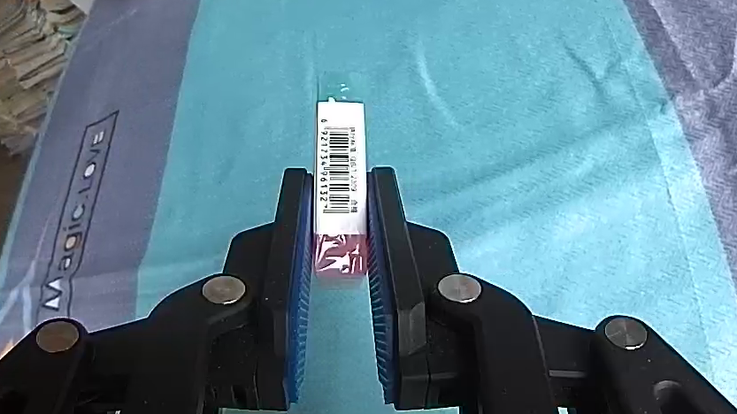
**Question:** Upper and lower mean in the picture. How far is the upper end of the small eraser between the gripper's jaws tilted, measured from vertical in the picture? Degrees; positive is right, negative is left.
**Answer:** 0

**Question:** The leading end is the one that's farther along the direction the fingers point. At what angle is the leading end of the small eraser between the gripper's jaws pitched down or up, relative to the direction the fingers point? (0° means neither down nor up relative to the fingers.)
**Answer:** Up by 42°.

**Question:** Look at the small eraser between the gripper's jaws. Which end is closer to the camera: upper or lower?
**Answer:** The lower end.

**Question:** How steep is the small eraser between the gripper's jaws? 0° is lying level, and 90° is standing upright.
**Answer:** 9°.

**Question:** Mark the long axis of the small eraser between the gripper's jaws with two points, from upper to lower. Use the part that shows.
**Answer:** (341, 97) and (341, 276)

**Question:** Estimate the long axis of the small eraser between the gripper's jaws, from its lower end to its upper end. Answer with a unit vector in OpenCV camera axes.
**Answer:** [-0.02, -0.96, 0.26]

